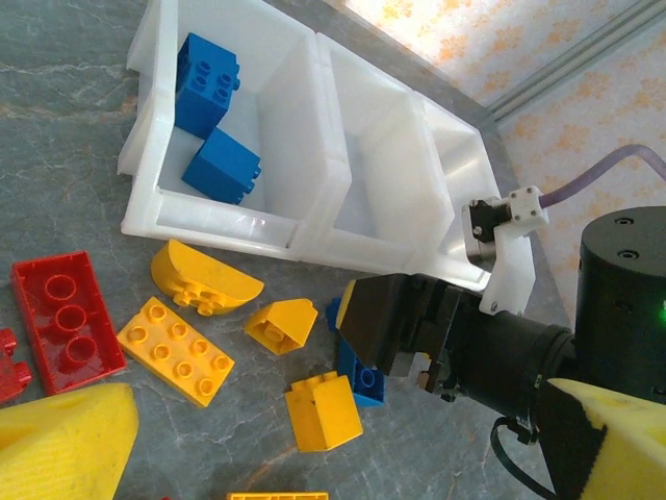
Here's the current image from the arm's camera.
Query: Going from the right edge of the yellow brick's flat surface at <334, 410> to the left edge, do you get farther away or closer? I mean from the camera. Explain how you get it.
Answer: Normal (right, down, forward): (0.61, -0.38, -0.69)
Result: closer
